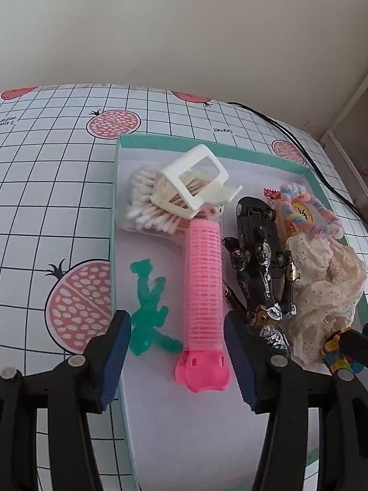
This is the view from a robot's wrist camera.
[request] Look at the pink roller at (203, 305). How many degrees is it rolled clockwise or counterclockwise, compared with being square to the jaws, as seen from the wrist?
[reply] Clockwise by 1°.
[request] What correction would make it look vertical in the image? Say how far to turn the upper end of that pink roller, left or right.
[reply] 0°.
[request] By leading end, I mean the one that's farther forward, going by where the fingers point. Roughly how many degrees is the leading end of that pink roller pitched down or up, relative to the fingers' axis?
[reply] Up by 54°.
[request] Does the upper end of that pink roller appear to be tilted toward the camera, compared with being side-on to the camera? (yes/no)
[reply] No.
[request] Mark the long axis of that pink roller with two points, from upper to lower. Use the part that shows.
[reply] (201, 218) and (203, 392)
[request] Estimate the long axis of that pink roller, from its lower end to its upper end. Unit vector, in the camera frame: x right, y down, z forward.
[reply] (0.00, -0.92, 0.40)
